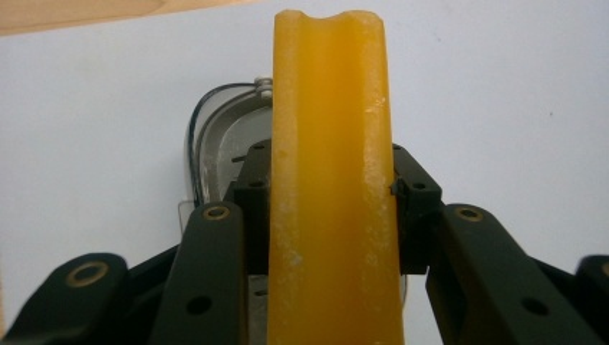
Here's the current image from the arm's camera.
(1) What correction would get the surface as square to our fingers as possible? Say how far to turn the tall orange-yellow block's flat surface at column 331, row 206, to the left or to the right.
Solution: 0°.
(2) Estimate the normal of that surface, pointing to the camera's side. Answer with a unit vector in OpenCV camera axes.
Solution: x=0.00, y=-0.22, z=-0.98
